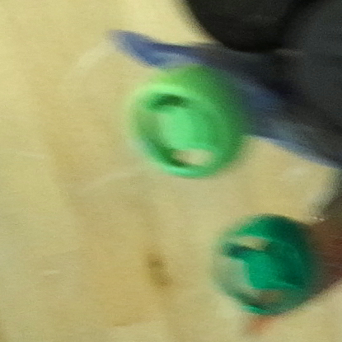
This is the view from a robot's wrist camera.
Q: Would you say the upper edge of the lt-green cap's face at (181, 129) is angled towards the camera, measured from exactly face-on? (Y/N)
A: Y
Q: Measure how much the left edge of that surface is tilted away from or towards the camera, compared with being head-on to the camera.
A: 25 deg away from the camera
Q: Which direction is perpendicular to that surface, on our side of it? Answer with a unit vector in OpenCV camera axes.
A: x=-0.42, y=0.28, z=-0.86
